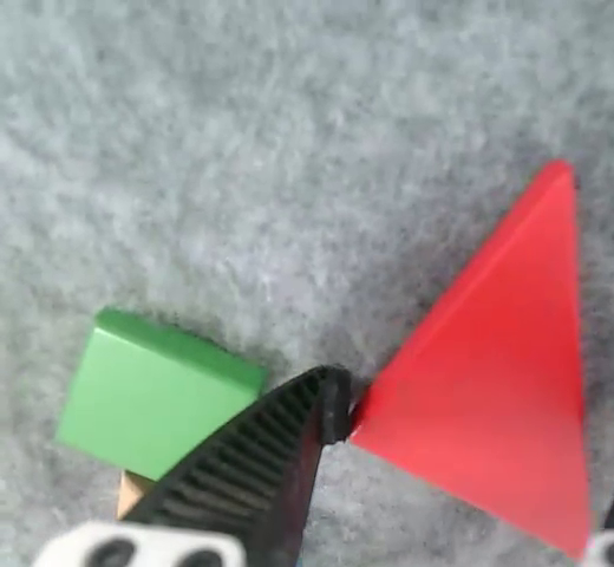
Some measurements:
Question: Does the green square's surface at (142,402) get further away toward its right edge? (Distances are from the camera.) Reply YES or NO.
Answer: NO

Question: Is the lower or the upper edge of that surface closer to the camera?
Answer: the upper edge

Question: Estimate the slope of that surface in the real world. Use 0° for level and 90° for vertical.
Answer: 1°

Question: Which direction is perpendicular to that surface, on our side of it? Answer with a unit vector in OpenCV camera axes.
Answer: x=-0.18, y=0.43, z=-0.89

